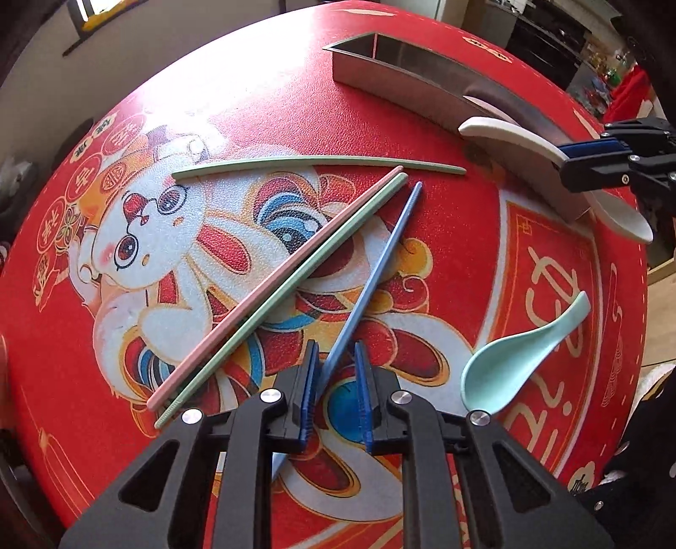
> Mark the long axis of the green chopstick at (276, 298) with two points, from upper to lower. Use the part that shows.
(407, 174) and (155, 427)
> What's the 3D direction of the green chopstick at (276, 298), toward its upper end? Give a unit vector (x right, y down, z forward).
x=0.68, y=-0.69, z=0.24
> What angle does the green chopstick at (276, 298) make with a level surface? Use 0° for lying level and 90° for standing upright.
1 degree.
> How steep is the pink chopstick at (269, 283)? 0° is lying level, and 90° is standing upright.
1 degree.
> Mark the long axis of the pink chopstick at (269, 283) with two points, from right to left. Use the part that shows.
(402, 166) and (148, 409)
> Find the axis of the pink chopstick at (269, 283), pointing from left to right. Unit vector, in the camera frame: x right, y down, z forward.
x=0.69, y=-0.68, z=0.27
